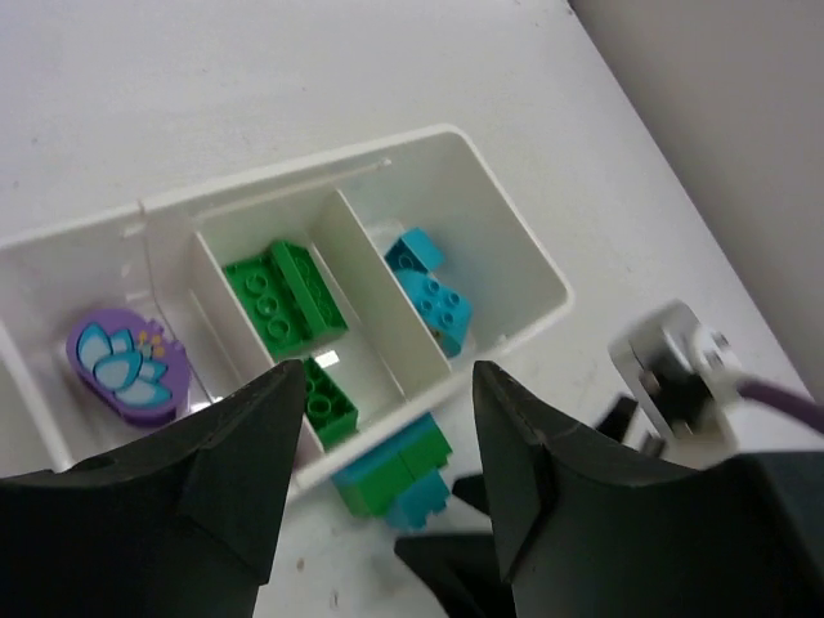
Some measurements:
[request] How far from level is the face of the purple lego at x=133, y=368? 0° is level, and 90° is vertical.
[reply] 1 degree.
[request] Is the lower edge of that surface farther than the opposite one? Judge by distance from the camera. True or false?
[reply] False.
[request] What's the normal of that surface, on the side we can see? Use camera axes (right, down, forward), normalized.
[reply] [0.41, -0.39, -0.82]
